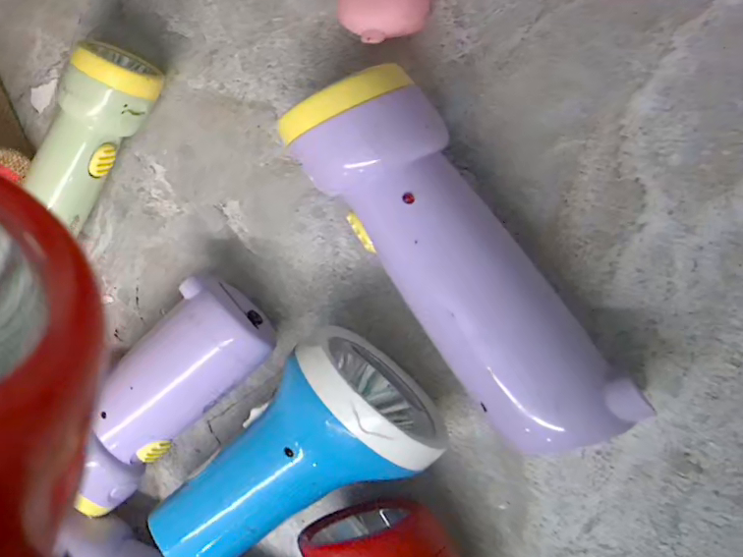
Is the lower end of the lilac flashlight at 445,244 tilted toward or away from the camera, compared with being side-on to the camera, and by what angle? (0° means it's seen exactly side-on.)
4° away from the camera.

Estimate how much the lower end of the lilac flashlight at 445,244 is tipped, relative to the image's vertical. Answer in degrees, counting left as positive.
-34

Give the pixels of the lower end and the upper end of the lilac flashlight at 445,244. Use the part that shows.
584,447 and 335,84

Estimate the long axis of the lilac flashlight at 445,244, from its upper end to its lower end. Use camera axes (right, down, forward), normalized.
x=0.44, y=0.90, z=0.07

